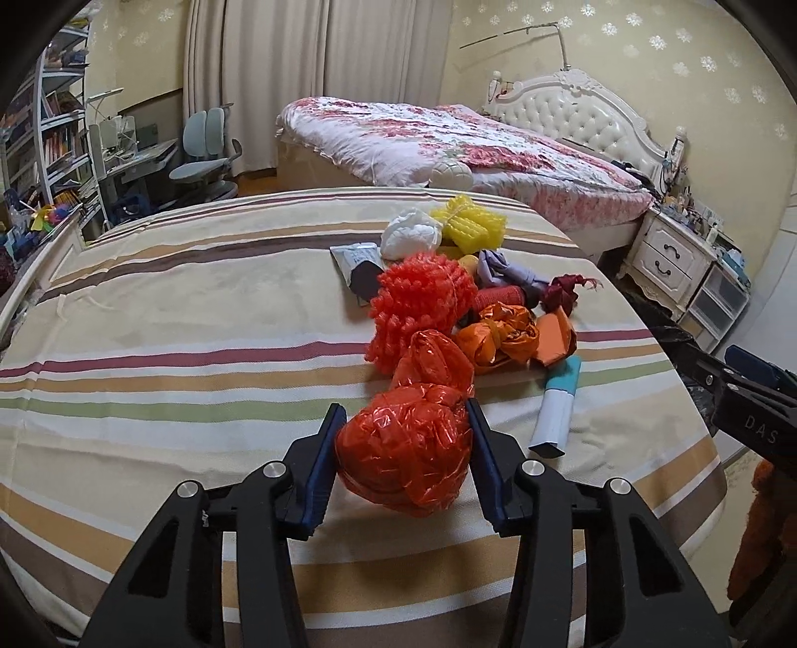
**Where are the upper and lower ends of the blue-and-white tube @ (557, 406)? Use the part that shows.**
(567, 353) and (545, 458)

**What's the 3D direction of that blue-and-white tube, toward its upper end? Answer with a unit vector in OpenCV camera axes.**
x=0.52, y=-0.44, z=0.73

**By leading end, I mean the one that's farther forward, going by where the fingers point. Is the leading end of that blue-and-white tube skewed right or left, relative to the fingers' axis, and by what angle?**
right by 32°

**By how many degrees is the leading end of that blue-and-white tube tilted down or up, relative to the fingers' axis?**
up by 18°

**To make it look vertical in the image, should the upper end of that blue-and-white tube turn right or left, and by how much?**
turn it left by 12°

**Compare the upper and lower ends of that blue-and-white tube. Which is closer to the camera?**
lower

